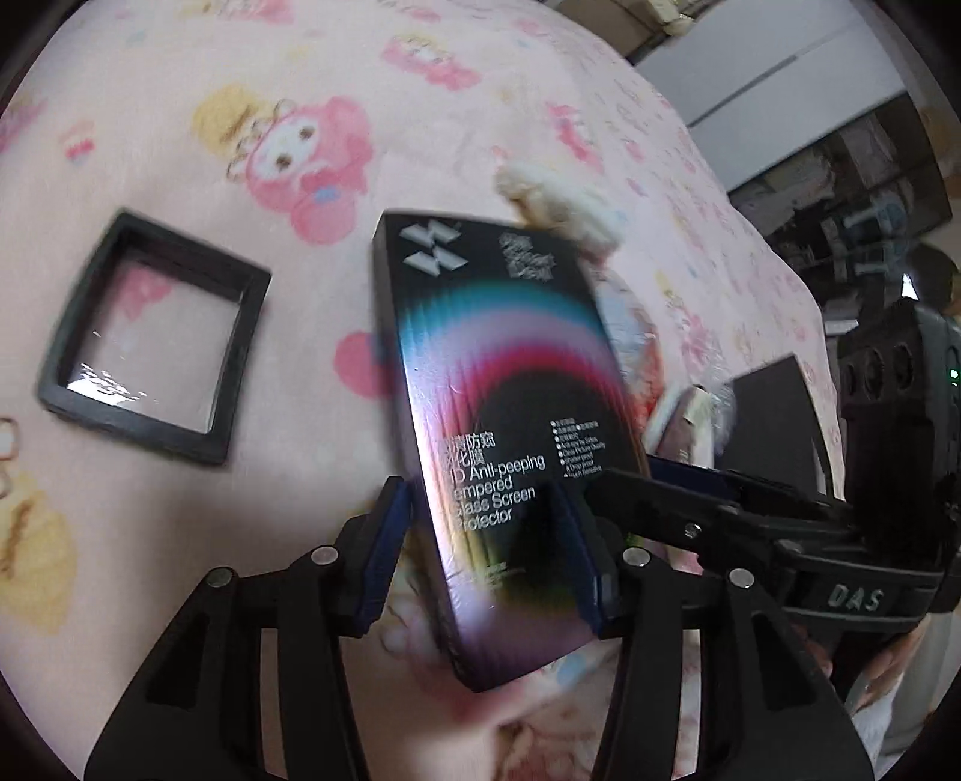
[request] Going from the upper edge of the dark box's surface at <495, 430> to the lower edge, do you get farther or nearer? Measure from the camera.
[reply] nearer
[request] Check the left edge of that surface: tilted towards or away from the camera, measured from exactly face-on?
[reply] towards the camera
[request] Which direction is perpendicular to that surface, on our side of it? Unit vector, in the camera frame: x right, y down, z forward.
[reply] x=0.41, y=-0.31, z=-0.86
